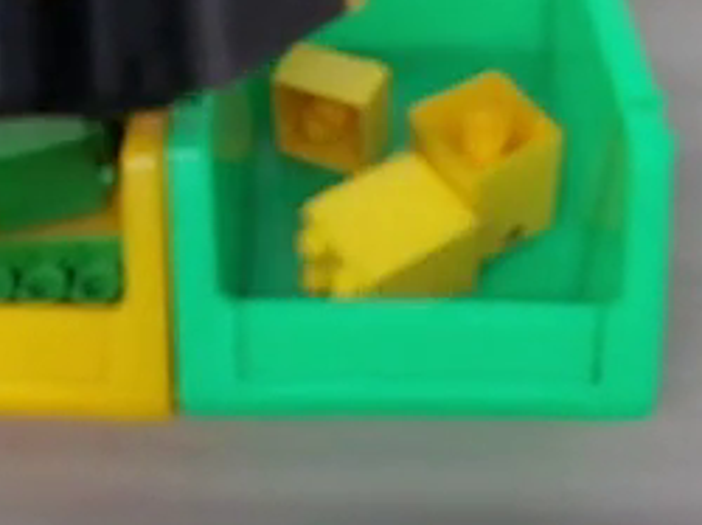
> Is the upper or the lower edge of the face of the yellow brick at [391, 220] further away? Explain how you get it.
Normal (right, down, forward): [-0.02, -0.61, -0.79]
Result: upper
